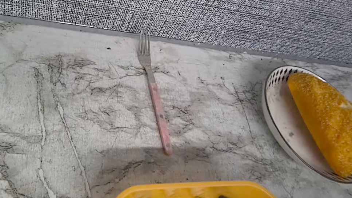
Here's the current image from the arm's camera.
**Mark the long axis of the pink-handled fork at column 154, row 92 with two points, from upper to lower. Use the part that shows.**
column 139, row 33 and column 170, row 154

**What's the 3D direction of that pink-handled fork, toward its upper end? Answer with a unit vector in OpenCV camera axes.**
x=-0.26, y=-0.90, z=0.36

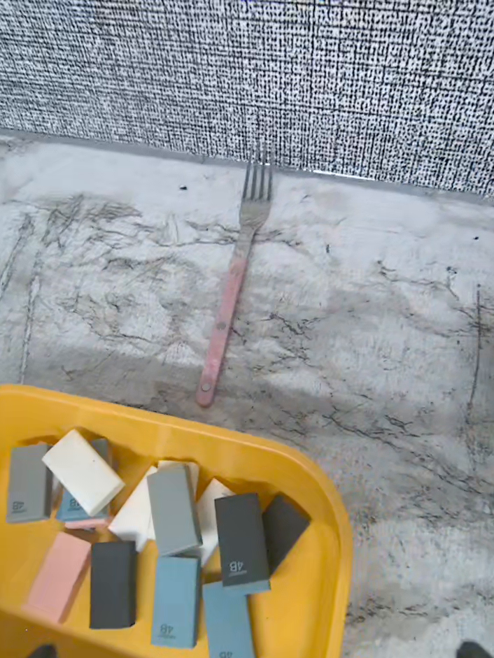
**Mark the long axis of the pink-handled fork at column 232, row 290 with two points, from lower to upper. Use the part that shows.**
column 201, row 406 and column 267, row 161

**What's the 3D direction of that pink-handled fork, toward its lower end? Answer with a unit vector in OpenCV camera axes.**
x=-0.21, y=0.80, z=-0.56

